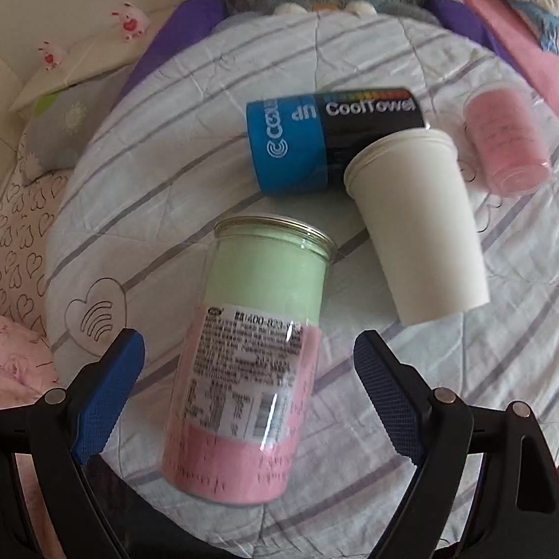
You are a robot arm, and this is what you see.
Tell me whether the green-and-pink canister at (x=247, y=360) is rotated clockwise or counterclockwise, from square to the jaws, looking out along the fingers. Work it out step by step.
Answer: Ends: upper (x=276, y=215); lower (x=216, y=502)
Axis, lower to upper (right, down, forward): (0.17, -0.95, 0.28)
Fingers: (-0.10, -0.34, 0.94)
Result: CW
